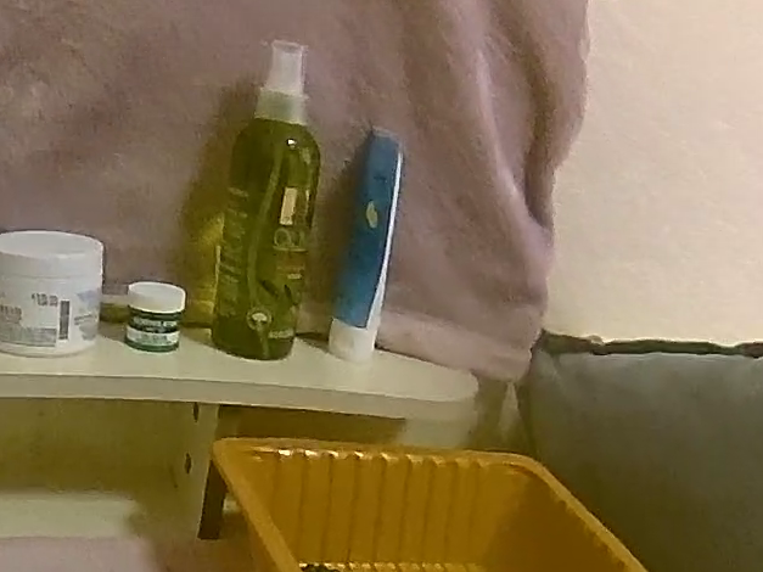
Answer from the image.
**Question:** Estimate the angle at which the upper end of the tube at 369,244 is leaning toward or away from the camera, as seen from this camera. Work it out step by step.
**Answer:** Ends: upper 388,131; lower 347,359
Axis, lower to upper (right, down, forward): [0.22, -0.97, -0.09]
Result: 3° toward

